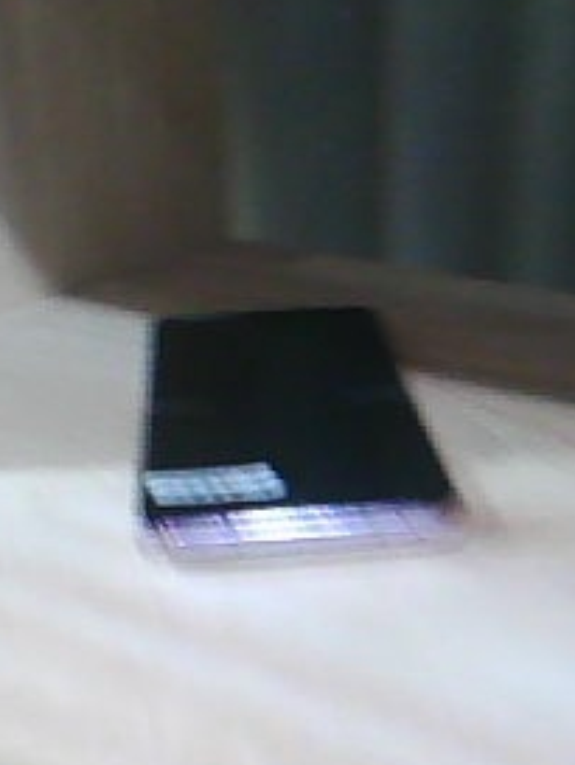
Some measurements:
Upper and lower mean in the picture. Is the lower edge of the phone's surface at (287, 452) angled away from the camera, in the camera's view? No
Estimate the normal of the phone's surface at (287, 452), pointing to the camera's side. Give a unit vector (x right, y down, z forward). (-0.06, -0.94, -0.34)
